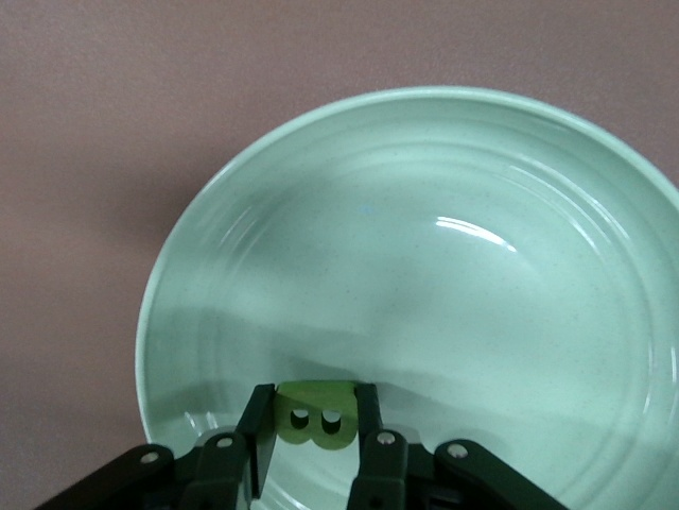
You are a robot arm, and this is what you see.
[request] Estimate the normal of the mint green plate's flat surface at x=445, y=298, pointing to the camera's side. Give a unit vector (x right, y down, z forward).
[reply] x=-0.11, y=0.18, z=-0.98
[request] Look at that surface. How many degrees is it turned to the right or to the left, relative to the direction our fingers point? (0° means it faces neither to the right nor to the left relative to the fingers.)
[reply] 6 degrees left.
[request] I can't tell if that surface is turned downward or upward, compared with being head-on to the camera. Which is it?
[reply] Down.
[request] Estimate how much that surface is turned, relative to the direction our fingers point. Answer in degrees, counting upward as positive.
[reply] -4
